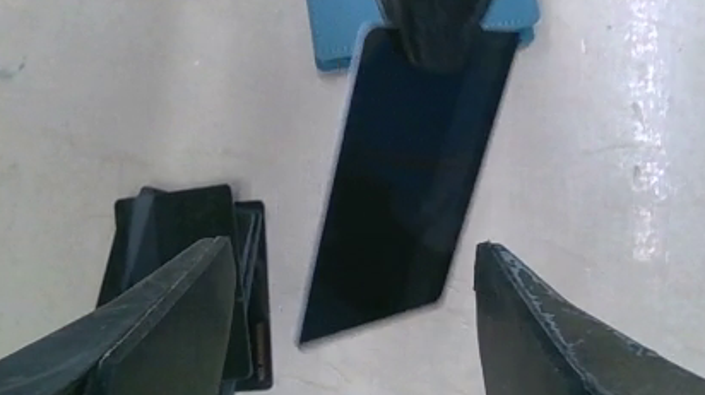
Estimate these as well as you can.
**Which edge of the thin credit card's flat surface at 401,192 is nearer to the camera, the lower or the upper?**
Upper

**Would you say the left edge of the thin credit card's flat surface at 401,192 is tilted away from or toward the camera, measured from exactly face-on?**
Toward

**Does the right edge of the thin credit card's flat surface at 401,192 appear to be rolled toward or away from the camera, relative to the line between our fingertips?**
Away

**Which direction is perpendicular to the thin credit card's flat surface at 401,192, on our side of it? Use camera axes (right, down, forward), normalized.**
x=0.47, y=0.42, z=-0.78

